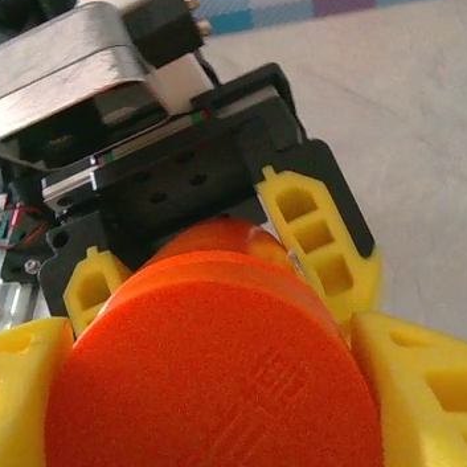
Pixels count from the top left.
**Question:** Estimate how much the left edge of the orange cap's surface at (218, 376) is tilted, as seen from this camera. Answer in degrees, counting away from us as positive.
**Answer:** 4

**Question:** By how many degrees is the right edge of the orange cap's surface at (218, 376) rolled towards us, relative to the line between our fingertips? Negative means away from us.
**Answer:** 6

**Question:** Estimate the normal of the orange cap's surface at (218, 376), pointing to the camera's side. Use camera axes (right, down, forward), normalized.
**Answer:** (-0.03, 0.06, -1.00)

